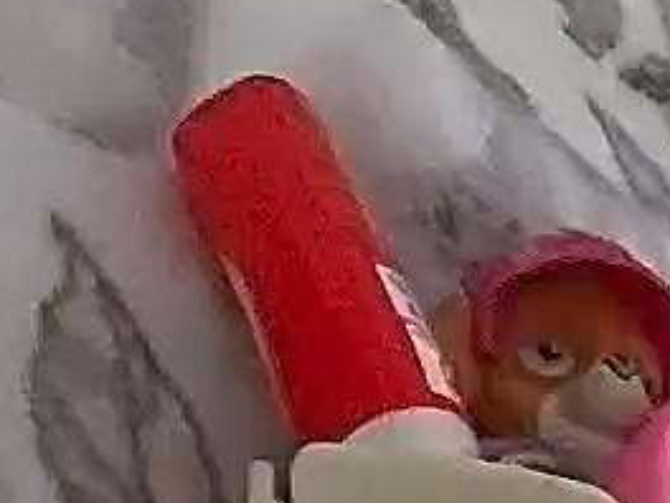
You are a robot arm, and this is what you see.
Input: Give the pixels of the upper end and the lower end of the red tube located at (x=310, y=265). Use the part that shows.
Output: (x=222, y=91) and (x=387, y=444)
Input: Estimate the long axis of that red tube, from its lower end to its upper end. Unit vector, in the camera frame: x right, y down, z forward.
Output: x=-0.34, y=-0.72, z=0.60
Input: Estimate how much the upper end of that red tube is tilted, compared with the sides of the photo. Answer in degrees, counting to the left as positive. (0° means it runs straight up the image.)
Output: 25
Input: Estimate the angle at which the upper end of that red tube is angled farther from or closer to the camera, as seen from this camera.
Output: Farther from the camera by 37°.
